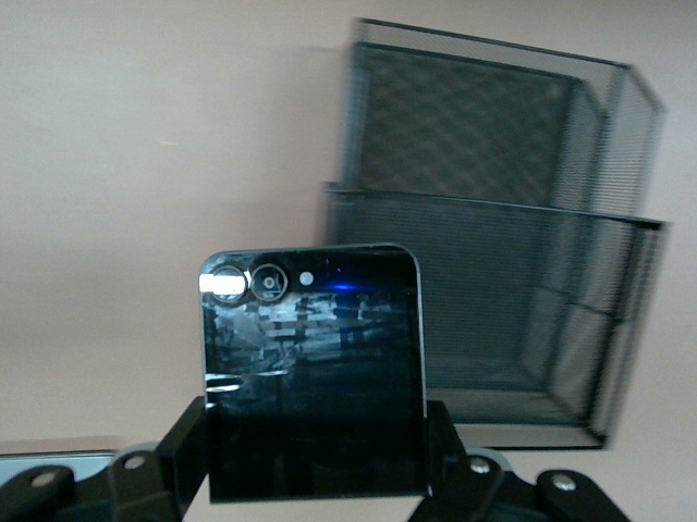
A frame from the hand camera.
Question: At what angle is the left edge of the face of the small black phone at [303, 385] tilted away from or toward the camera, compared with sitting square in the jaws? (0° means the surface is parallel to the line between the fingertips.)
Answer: 0 deg.

